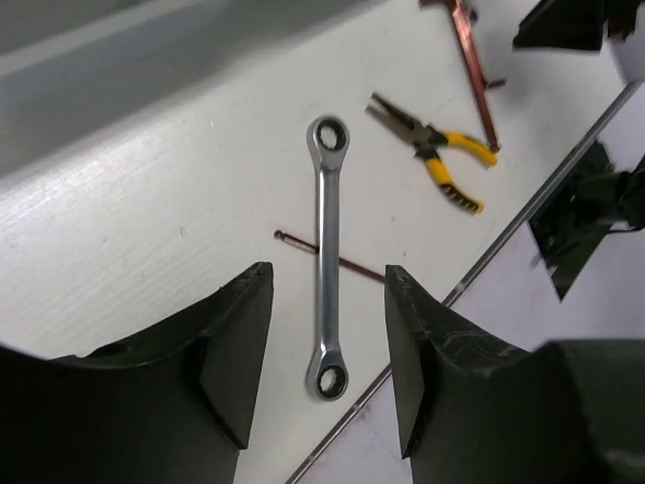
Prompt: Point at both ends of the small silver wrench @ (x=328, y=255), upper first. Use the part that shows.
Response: (x=328, y=116) and (x=328, y=400)

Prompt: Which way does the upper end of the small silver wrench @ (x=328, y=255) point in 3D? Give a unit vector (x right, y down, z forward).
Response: x=0.00, y=-1.00, z=0.01

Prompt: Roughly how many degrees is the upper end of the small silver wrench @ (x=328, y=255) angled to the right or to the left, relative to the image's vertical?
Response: 0 degrees

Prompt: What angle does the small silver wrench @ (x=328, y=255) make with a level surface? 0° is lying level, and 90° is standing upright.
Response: 0 degrees

